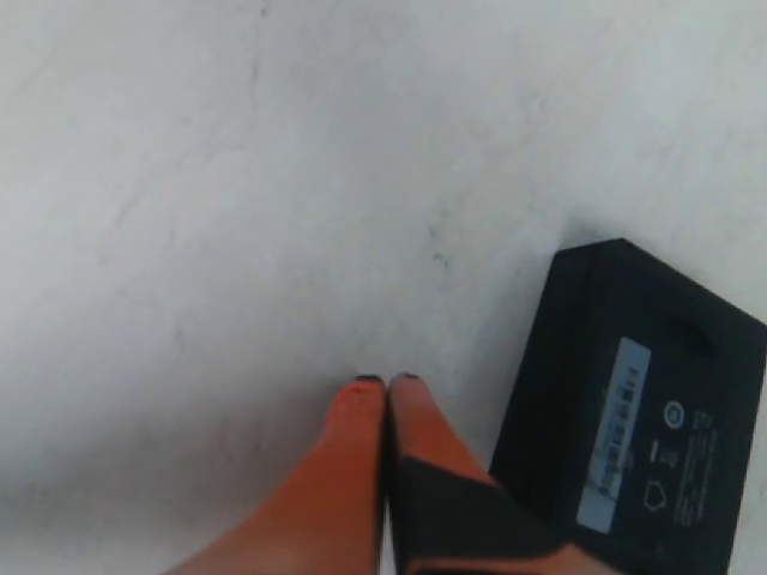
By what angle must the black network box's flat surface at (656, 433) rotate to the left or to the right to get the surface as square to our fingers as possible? Turn it 27° left
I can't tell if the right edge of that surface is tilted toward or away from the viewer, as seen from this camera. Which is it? Away
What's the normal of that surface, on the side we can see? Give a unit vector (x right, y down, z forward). x=0.40, y=-0.10, z=-0.91
